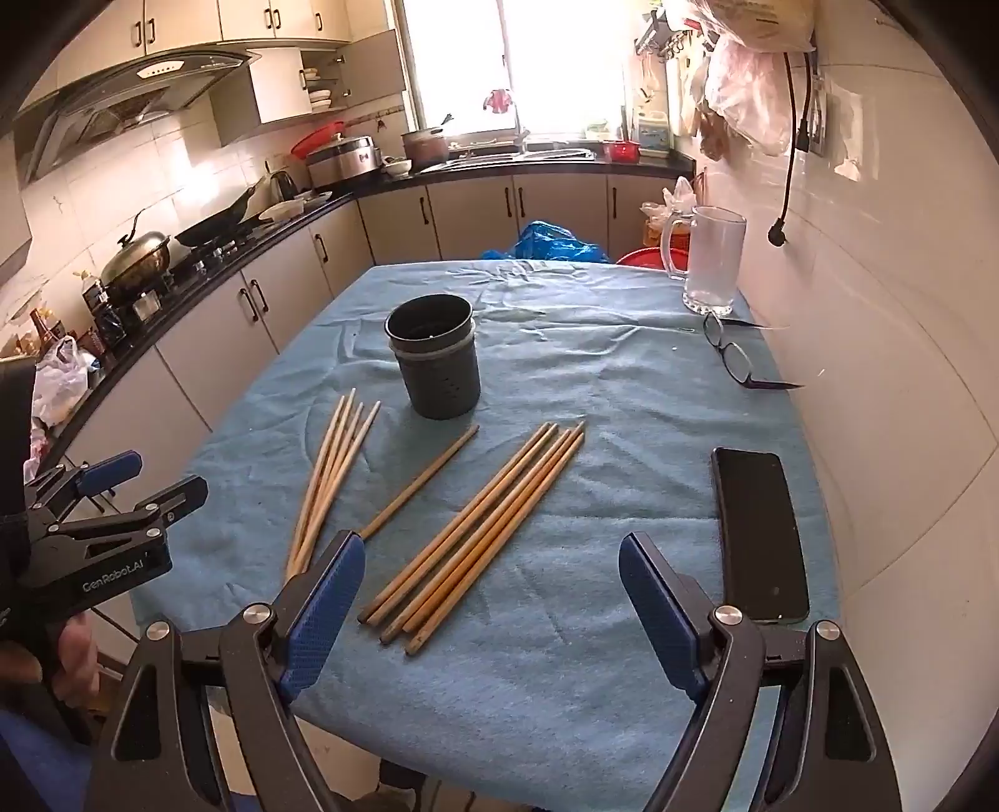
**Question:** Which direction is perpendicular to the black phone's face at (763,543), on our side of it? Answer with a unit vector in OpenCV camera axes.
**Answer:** x=-0.11, y=-0.74, z=-0.67

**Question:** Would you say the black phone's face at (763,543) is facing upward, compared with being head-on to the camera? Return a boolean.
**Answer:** True

